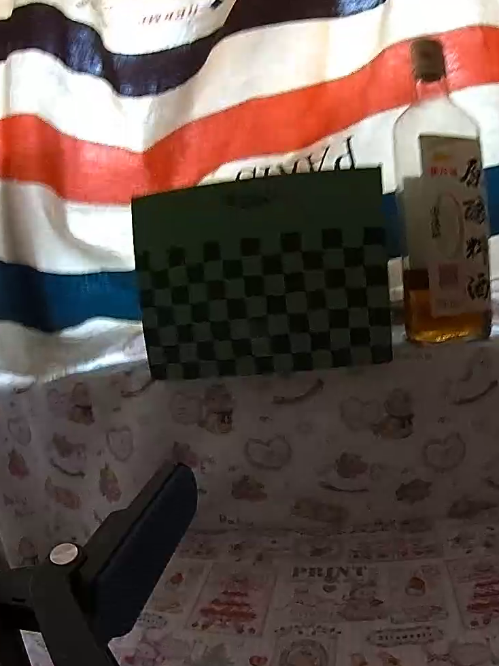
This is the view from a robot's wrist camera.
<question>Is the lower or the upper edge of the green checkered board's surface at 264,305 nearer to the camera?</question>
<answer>upper</answer>
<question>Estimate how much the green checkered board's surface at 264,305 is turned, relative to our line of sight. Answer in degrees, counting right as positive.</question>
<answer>-9</answer>
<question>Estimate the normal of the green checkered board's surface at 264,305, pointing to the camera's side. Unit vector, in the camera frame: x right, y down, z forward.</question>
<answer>x=-0.20, y=0.21, z=-0.96</answer>
